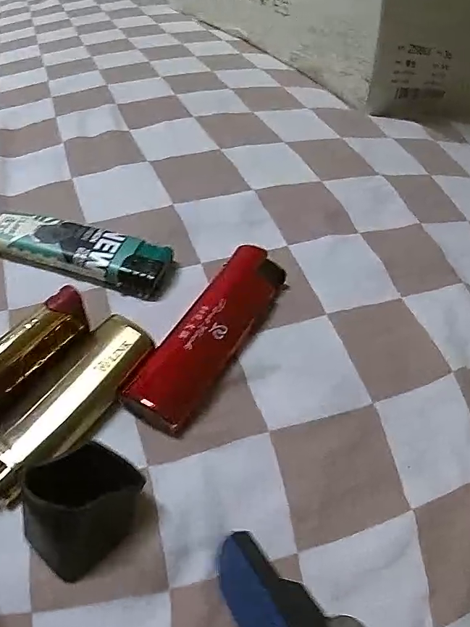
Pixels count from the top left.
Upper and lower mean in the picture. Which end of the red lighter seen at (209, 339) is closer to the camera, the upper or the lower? the lower end
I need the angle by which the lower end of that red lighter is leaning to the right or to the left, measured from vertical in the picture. 36° to the left
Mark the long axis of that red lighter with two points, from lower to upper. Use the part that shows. (146, 424) and (269, 253)
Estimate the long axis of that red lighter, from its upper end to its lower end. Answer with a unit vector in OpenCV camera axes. (-0.48, 0.67, -0.57)
